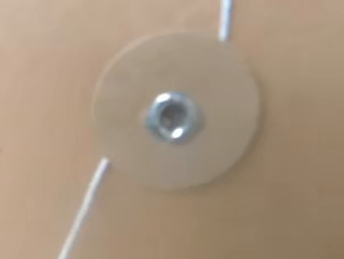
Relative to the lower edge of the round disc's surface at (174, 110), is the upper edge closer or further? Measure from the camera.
closer

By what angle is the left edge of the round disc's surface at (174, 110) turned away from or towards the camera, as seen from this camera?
1° towards

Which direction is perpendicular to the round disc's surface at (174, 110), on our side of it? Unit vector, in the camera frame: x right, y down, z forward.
x=0.01, y=0.31, z=-0.95

